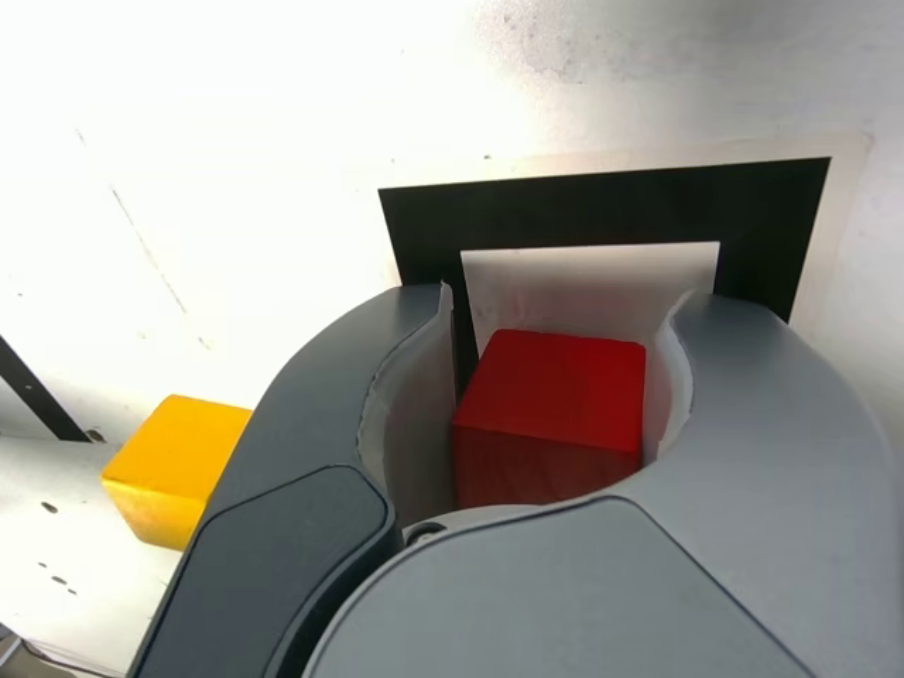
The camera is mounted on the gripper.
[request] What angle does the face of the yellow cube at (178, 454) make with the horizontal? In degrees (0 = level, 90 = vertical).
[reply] 89°
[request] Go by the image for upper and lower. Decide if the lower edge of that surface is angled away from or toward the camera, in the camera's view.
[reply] toward
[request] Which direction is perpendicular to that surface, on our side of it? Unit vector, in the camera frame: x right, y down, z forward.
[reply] (0.06, -0.75, -0.66)
